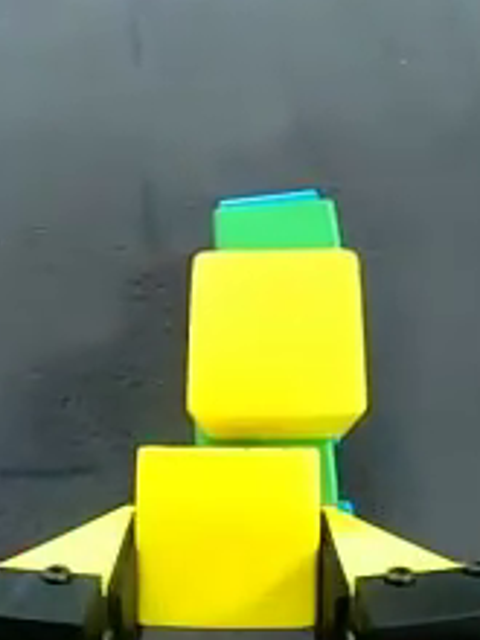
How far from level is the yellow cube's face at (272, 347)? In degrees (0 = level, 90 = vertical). 2 deg.
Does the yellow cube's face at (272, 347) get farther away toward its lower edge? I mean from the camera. No.
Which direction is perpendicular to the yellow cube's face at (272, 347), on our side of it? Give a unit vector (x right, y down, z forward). [-0.03, -0.29, -0.96]
